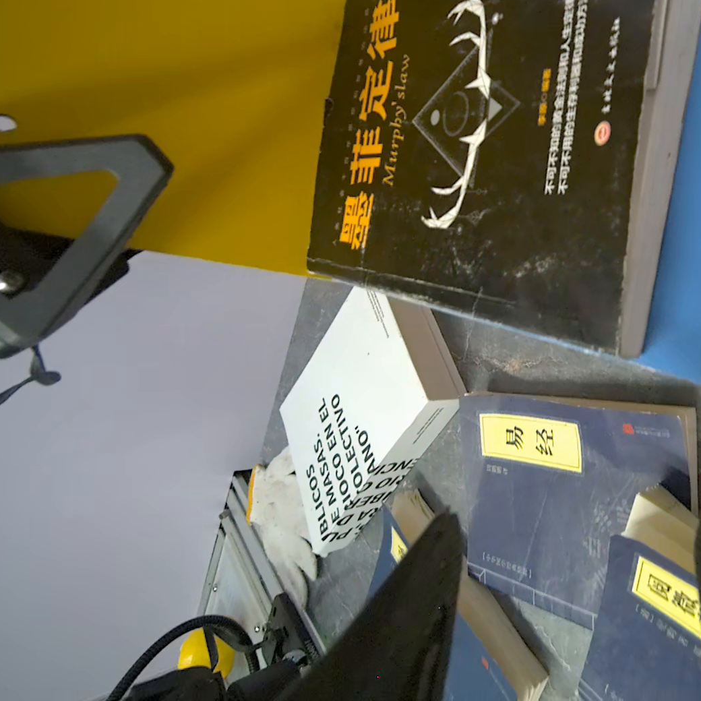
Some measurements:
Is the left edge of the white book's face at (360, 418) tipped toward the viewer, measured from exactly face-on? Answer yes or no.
No.

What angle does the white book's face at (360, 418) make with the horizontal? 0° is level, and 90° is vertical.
1 degree.

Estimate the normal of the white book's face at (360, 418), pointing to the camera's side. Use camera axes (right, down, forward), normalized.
x=-0.89, y=-0.04, z=-0.46

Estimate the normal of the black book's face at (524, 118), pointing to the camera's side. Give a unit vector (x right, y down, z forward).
x=-0.90, y=0.00, z=-0.44

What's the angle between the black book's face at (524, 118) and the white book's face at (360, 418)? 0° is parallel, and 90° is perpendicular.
2 degrees.

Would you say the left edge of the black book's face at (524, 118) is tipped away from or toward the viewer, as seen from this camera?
Away.

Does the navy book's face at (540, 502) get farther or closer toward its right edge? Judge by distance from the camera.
Closer.

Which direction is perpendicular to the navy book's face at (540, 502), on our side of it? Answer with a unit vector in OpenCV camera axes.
x=-0.88, y=0.00, z=-0.48

